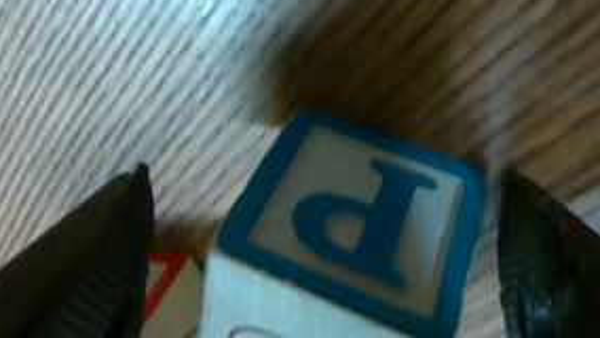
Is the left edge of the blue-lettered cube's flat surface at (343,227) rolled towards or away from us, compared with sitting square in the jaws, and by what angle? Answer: Towards us by 8°.
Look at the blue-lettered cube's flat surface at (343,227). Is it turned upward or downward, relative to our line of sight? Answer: Upward.
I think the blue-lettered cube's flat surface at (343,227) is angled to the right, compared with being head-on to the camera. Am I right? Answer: Yes.
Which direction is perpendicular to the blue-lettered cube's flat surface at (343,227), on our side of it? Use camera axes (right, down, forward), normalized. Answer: x=0.12, y=-0.68, z=-0.72
